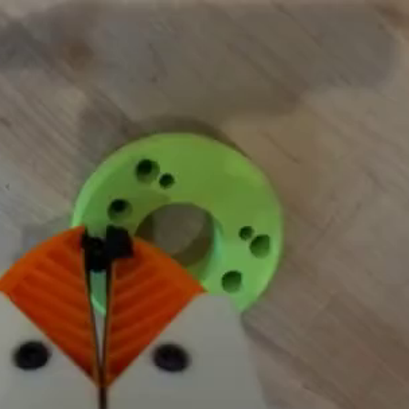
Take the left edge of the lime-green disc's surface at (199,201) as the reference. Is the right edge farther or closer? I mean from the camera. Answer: Farther
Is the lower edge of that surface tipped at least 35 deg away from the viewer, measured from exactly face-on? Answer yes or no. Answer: No
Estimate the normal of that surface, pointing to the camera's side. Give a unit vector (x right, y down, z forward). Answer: x=0.28, y=0.23, z=-0.93
